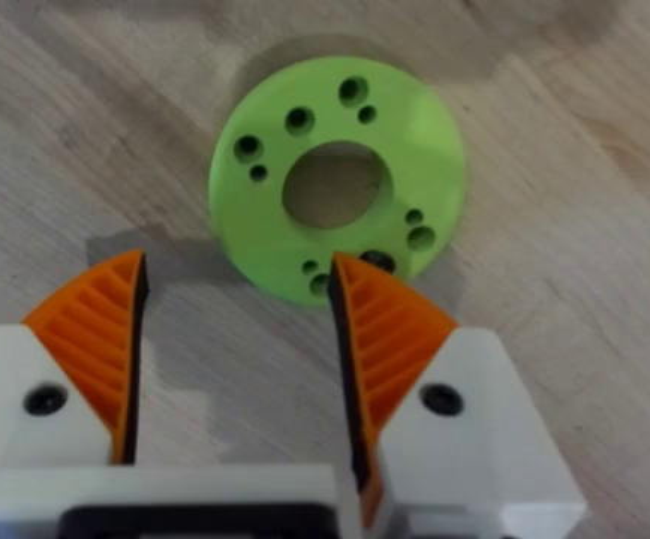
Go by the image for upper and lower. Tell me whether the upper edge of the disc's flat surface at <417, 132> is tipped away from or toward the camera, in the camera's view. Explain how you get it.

Normal (right, down, forward): (0.16, 0.40, -0.90)
Result: Toward the camera

